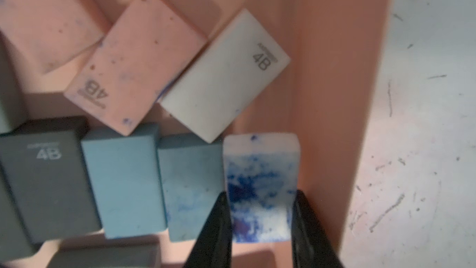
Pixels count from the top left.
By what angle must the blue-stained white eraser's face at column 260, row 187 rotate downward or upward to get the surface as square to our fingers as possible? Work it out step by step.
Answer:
Normal (right, down, forward): (-0.03, 0.44, -0.90)
Fingers: (0.06, -0.67, 0.74)
Result: turn it 16° down
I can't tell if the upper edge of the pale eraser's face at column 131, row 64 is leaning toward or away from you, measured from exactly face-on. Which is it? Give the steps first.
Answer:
Normal (right, down, forward): (0.09, 0.52, -0.85)
Result: toward
